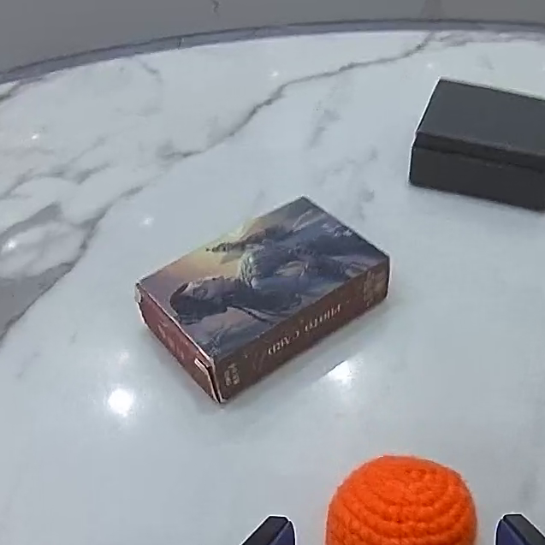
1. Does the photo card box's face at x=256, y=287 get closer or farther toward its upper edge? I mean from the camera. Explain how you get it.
Normal (right, down, forward): (-0.06, -0.74, -0.67)
Result: farther
